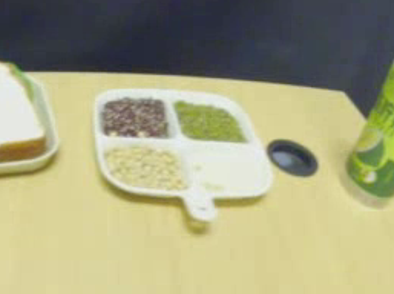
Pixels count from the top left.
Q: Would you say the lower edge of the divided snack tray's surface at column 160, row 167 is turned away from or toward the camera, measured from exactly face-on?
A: toward
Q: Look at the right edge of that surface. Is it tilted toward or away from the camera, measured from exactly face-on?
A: away
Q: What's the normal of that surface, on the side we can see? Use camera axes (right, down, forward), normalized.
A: x=0.22, y=-0.75, z=-0.62
